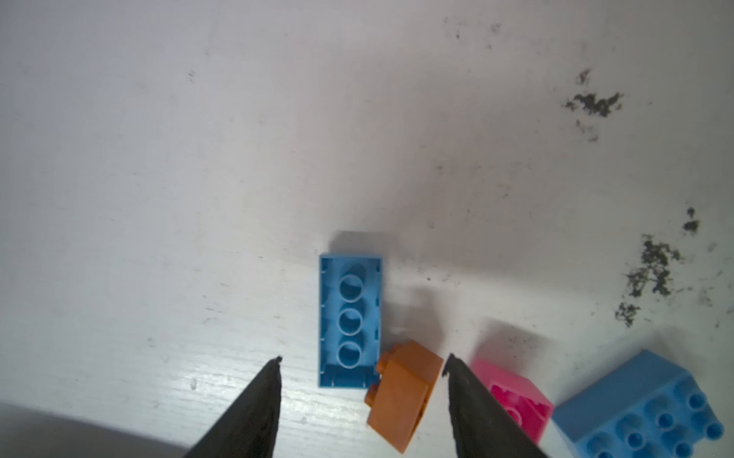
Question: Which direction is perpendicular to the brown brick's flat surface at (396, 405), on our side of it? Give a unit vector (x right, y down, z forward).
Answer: [-0.30, -0.03, -0.95]

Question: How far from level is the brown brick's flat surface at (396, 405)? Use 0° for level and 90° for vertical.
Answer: 18°

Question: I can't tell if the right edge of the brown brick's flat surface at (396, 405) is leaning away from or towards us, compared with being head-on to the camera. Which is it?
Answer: towards

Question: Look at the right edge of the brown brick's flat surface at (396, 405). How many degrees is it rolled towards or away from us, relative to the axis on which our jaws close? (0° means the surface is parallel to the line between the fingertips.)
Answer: 18° towards

